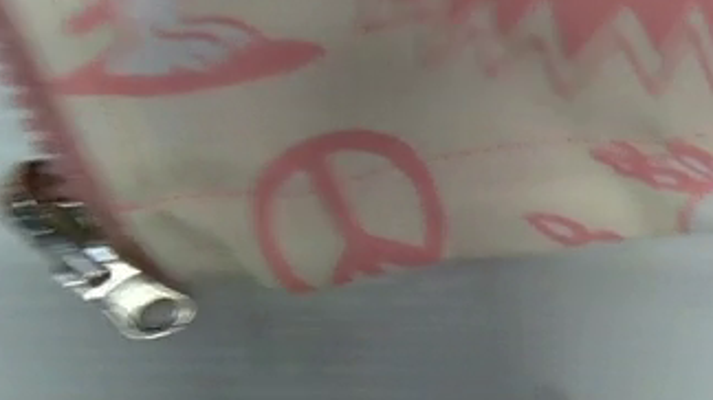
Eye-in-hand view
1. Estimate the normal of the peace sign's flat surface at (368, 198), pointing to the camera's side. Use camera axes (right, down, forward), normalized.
[0.02, 0.34, -0.94]
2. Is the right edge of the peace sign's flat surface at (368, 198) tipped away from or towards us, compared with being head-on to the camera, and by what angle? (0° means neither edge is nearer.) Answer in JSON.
{"direction": "away", "degrees": 2}
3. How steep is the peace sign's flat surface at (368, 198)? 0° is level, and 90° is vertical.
1 deg.
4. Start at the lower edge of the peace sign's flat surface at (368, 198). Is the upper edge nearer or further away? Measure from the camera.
Nearer.
